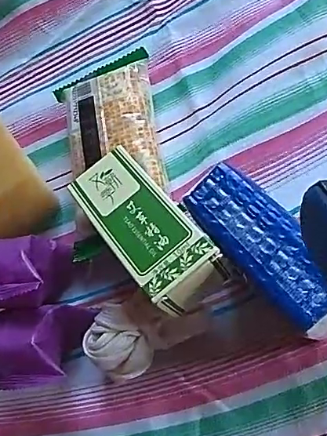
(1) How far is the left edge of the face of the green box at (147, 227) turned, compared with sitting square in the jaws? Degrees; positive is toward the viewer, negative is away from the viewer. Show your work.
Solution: Normal (right, down, forward): [-0.31, -0.39, -0.87]
Line between the fingertips: [0.99, -0.02, 0.10]
Result: -23
